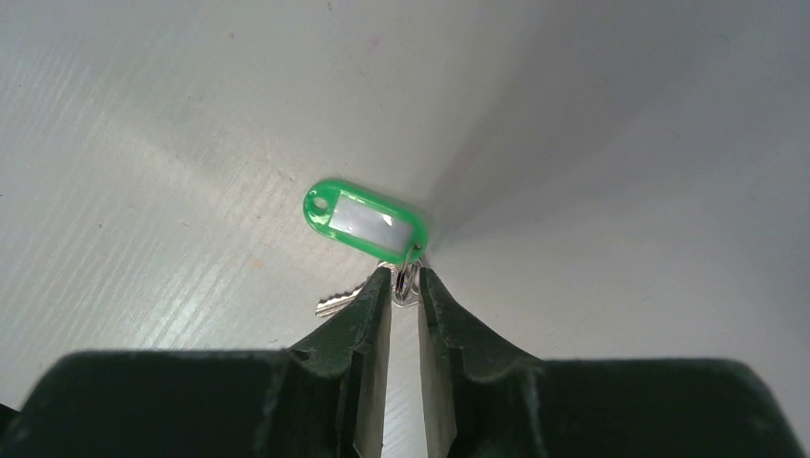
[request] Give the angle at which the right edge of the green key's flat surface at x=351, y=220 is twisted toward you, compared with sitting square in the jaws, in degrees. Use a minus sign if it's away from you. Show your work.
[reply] Normal (right, down, forward): [0.00, 0.40, -0.92]
Line between the fingertips: [1.00, 0.00, 0.00]
Result: 0
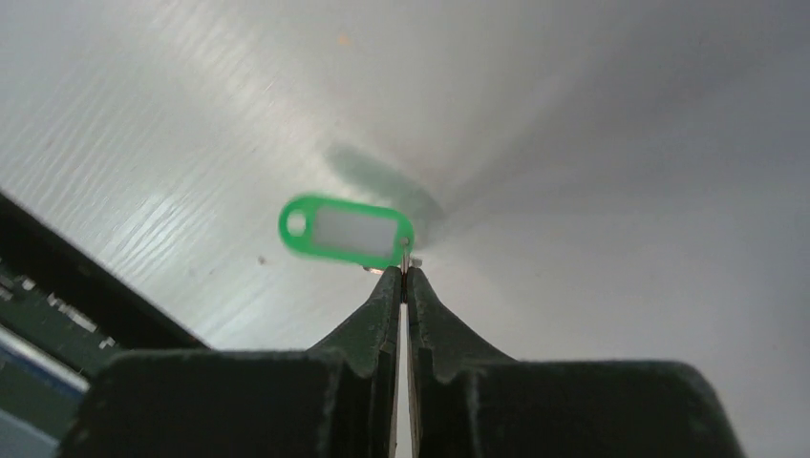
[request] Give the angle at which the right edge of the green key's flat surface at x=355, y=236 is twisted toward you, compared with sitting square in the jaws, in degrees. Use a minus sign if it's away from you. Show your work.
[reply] Normal (right, down, forward): [0.04, 0.02, -1.00]
Line between the fingertips: [1.00, 0.00, 0.00]
Result: -2
